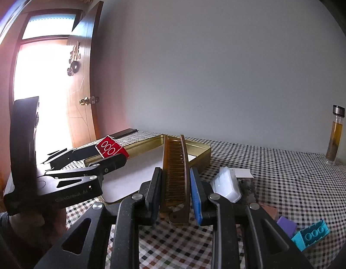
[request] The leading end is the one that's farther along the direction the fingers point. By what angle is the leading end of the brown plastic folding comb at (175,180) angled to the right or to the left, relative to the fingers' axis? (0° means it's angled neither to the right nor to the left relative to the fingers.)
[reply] 0°
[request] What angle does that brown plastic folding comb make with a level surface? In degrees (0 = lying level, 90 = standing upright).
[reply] 27°
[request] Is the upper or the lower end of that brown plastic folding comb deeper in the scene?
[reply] upper
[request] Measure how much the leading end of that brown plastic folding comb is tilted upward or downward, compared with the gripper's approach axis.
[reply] 30° up
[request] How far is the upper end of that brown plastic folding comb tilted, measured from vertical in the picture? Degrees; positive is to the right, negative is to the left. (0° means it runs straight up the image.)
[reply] -1
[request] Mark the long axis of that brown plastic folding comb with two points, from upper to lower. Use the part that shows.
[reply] (175,134) and (176,225)
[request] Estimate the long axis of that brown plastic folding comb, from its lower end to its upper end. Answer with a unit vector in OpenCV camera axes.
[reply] [0.00, -0.69, 0.72]
